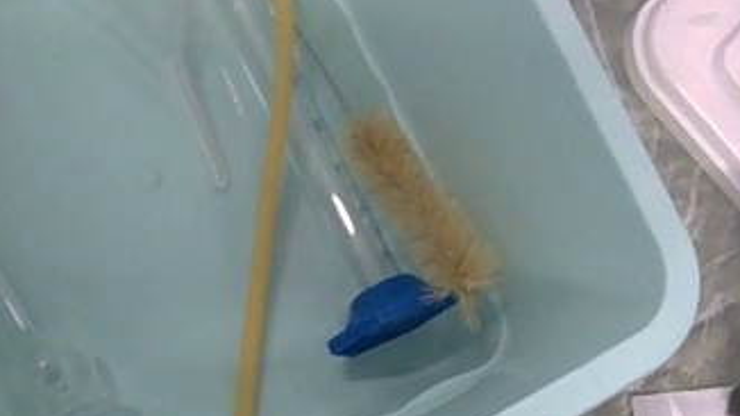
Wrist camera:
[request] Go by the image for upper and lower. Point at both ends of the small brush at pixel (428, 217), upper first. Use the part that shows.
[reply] (357, 118) and (496, 313)
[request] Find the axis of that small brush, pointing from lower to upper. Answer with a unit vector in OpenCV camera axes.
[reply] [-0.52, -0.74, 0.43]
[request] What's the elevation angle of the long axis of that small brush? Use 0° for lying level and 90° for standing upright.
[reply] 19°
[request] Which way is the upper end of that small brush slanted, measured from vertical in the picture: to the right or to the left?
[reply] left
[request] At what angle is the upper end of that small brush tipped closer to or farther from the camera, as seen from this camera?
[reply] 24° farther
